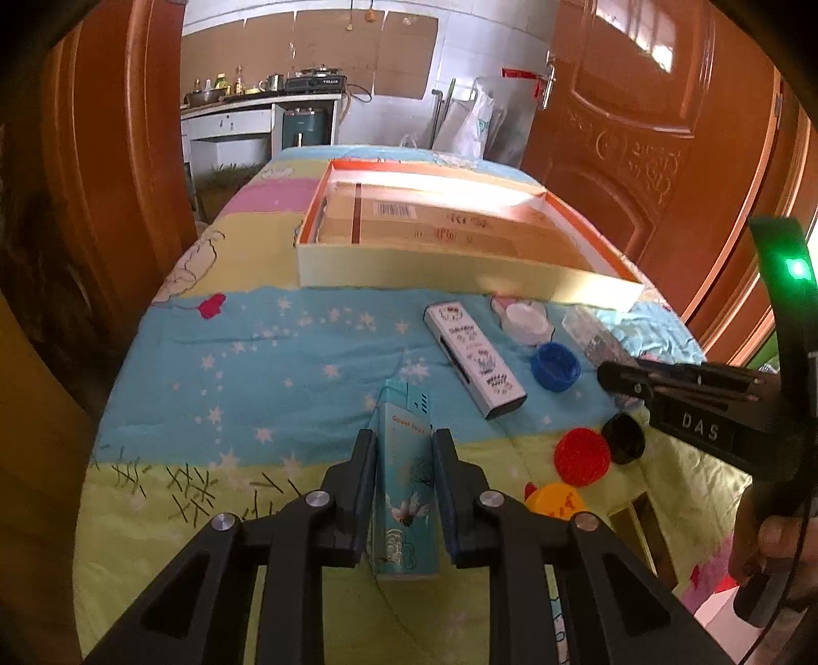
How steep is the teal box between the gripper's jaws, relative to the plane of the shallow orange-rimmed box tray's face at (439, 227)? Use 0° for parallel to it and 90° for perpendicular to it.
5 deg
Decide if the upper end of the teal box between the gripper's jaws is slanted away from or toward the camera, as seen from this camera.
away from the camera
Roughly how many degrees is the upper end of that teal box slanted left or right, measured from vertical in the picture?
1 deg left
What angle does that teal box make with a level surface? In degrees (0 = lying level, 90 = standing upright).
3 deg
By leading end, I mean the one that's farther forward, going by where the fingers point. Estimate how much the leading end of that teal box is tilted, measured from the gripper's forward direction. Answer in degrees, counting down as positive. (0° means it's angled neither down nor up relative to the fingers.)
-38
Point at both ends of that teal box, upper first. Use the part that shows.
(400, 379) and (404, 578)
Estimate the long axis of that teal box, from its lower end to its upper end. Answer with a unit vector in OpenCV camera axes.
(-0.03, -0.75, 0.67)
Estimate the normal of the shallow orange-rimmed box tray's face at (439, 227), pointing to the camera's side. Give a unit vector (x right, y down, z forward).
(0.15, -0.73, -0.67)
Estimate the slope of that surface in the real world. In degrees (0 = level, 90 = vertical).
2 deg
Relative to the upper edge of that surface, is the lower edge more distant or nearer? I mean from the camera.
nearer
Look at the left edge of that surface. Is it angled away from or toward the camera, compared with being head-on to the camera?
toward the camera
